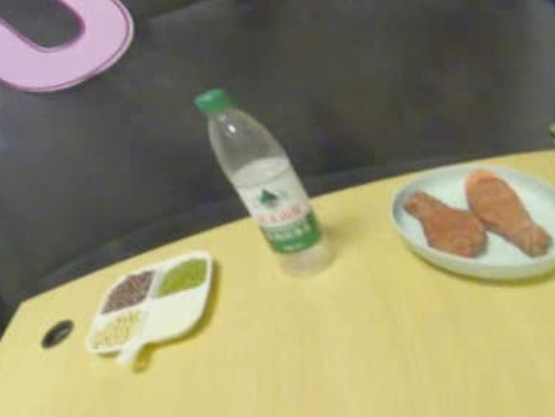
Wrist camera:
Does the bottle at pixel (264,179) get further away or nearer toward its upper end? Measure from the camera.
Nearer.
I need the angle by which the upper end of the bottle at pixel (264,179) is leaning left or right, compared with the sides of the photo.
Left by 29 deg.
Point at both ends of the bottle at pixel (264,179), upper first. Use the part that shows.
(208,91) and (311,273)
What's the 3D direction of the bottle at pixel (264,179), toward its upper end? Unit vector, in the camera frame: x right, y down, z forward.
(-0.37, -0.89, -0.27)
